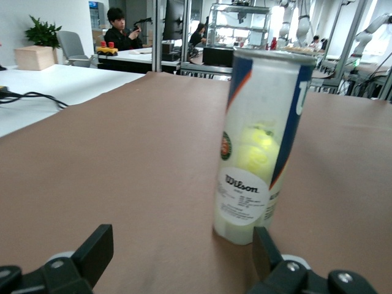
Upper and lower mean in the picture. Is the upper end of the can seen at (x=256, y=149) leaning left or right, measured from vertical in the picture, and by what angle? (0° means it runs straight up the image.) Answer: right by 13°
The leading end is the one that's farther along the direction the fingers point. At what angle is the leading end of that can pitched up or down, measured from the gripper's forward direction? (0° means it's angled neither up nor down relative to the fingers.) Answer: down by 69°
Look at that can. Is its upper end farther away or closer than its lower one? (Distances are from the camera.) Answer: closer
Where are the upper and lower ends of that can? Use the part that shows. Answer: (x=277, y=50) and (x=234, y=243)
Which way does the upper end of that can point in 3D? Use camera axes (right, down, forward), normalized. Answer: [0.09, -0.90, -0.43]
